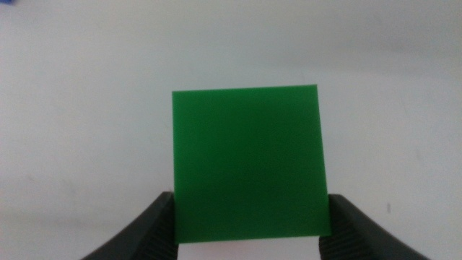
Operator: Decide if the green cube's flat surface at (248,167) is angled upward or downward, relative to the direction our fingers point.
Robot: Upward
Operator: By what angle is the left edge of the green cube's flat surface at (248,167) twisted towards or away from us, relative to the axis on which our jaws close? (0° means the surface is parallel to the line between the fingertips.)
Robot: 3 degrees away from us
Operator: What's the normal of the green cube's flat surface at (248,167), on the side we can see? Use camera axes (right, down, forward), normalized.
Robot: [-0.05, -0.16, -0.99]
